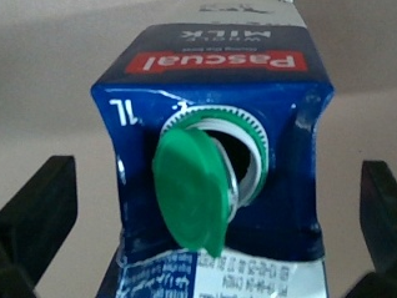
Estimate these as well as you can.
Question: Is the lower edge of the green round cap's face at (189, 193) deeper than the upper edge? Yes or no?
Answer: yes

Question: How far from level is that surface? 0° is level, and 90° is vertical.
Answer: 34 degrees

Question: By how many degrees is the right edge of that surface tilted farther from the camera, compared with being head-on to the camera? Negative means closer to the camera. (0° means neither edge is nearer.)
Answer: -42

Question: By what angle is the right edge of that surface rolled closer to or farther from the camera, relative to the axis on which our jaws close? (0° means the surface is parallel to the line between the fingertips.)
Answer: 33 degrees closer to the camera

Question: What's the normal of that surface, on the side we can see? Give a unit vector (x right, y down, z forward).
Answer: x=-0.63, y=0.23, z=-0.74

